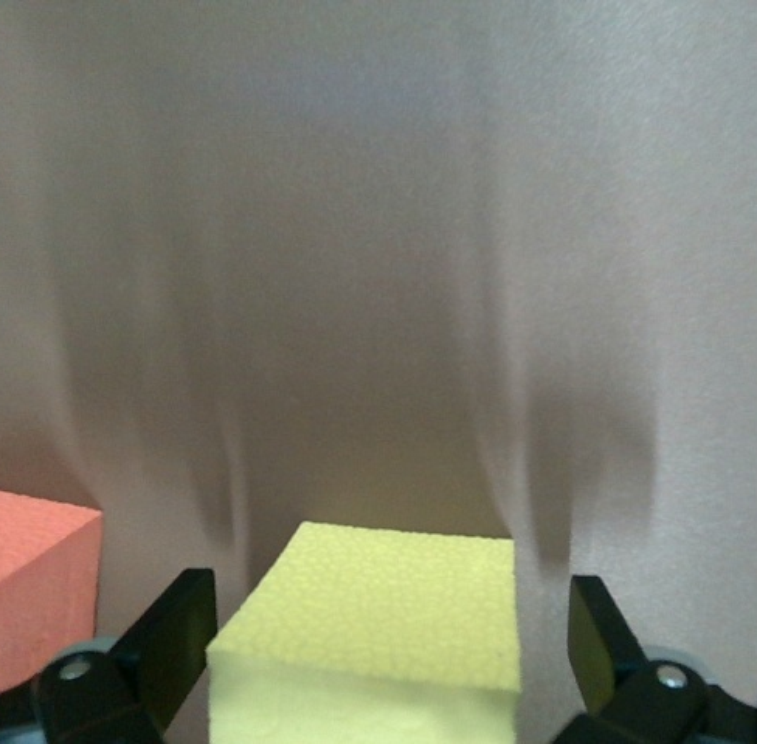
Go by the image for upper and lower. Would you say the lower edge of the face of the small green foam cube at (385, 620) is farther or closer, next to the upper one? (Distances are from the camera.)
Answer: closer
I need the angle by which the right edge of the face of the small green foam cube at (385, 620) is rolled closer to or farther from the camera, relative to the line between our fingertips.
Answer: farther by 6°
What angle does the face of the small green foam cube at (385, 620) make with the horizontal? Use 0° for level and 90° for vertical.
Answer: 90°
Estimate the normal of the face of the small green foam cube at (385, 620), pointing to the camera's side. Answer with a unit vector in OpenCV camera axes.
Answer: [0.08, -0.98, -0.17]
